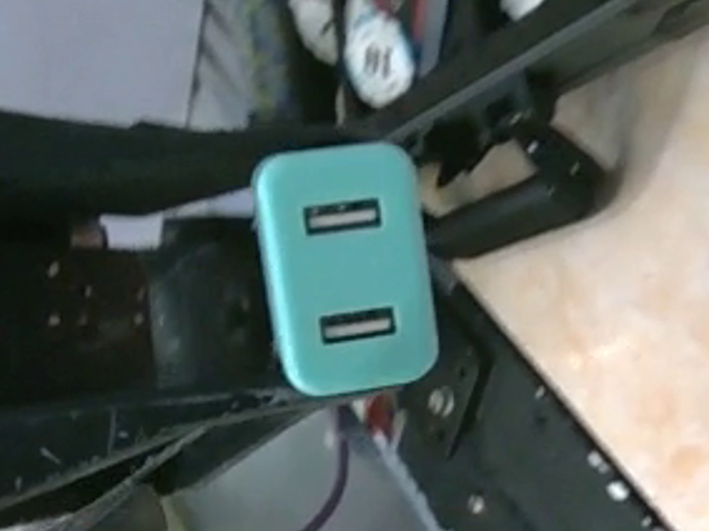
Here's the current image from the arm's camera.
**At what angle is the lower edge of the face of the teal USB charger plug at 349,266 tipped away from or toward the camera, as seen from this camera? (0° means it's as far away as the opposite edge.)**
Away from the camera by 3 deg.

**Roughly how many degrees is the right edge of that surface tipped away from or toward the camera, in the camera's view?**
0 deg.

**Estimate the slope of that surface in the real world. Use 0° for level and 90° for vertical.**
62 deg.

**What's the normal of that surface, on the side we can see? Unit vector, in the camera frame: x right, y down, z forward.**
x=0.01, y=0.06, z=-1.00

